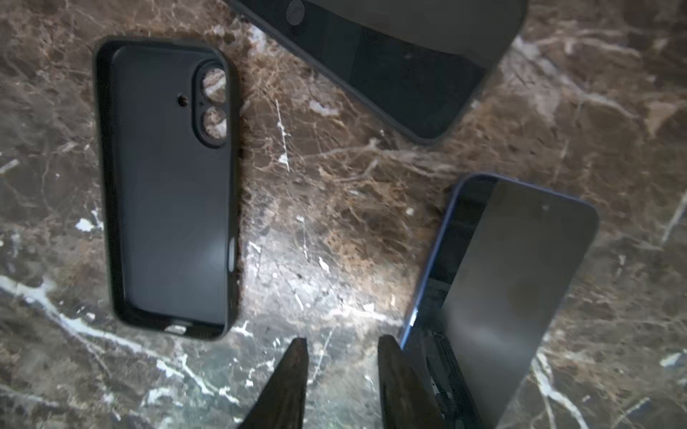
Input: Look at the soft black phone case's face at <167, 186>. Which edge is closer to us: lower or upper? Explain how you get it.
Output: Normal (right, down, forward): (-0.05, 0.20, -0.98)
Result: The upper edge.
